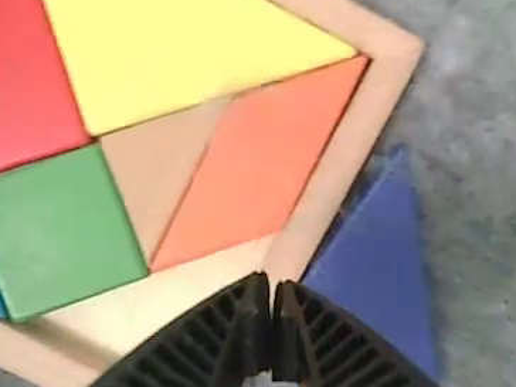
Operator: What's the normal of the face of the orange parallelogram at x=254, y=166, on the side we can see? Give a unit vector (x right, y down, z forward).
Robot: x=-0.05, y=0.08, z=-1.00
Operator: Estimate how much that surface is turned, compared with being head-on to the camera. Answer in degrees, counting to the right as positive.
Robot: -3
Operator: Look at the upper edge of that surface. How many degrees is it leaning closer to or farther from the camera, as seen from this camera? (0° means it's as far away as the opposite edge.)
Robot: 2° closer
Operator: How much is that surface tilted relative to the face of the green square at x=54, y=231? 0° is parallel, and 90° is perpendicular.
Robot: 0°
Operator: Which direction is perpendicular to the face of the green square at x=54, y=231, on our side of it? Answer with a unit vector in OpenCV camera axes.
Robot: x=-0.05, y=0.08, z=-1.00
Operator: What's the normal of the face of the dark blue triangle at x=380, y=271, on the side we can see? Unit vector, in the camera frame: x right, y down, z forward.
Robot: x=-0.06, y=0.07, z=-1.00
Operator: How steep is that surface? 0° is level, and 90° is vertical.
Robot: 3°
